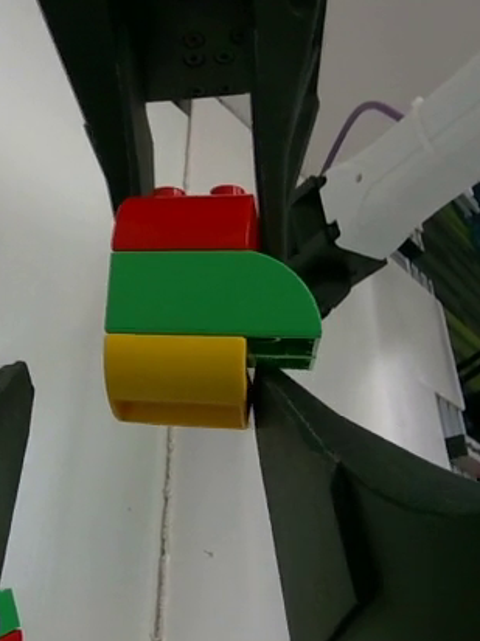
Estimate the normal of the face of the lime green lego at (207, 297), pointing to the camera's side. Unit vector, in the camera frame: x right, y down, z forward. (-0.07, -0.25, -0.97)
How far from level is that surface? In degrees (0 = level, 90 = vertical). 56°
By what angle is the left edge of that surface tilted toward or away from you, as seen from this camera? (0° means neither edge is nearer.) 7° away
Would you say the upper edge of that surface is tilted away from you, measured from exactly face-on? yes
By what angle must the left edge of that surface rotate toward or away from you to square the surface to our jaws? turn it 11° toward me
